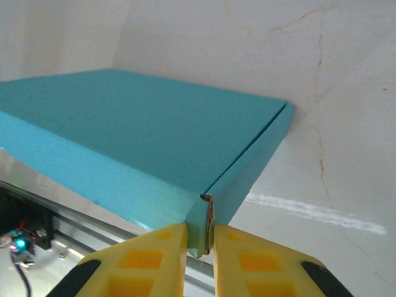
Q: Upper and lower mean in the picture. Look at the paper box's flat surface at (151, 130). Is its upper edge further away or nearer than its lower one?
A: Further away
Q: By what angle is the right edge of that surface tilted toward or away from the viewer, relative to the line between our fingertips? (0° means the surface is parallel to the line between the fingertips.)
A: Away from the viewer by 2 degrees
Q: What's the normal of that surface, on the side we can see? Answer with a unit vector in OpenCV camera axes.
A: (0.04, -0.87, -0.49)
